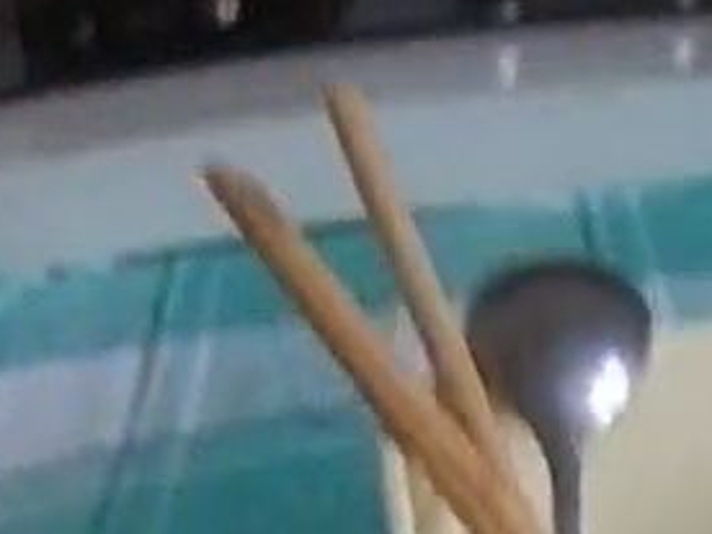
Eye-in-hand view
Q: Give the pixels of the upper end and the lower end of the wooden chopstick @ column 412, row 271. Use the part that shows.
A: column 334, row 79 and column 496, row 463
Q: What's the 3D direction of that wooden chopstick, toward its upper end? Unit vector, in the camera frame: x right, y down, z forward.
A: x=-0.39, y=-0.86, z=0.33
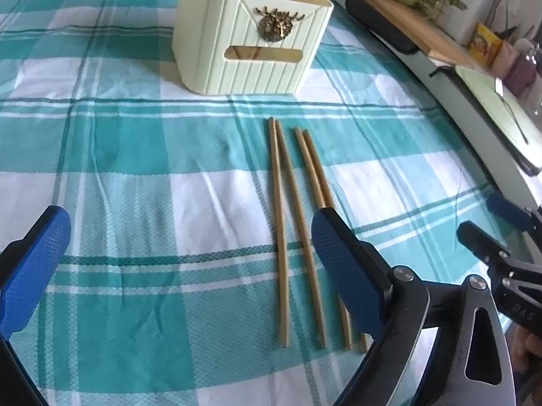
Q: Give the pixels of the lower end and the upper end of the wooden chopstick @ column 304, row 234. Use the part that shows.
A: column 323, row 347 and column 274, row 120
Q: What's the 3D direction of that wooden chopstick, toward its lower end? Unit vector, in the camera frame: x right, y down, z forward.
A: x=0.17, y=0.85, z=-0.49
